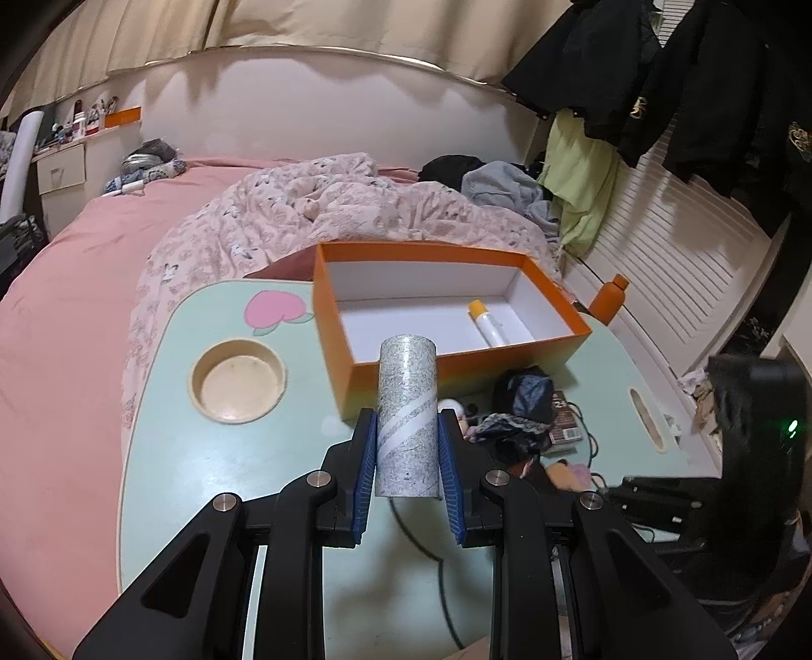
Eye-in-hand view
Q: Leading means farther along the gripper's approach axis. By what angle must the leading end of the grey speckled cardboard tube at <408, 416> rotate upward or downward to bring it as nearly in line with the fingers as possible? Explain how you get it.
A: Ends: upper <408, 334>; lower <408, 498>
Axis, lower to upper (right, down, forward): (0.00, -0.86, 0.50)
Fingers: (-0.02, -0.23, 0.97)
Result: Turn it down by 46 degrees.
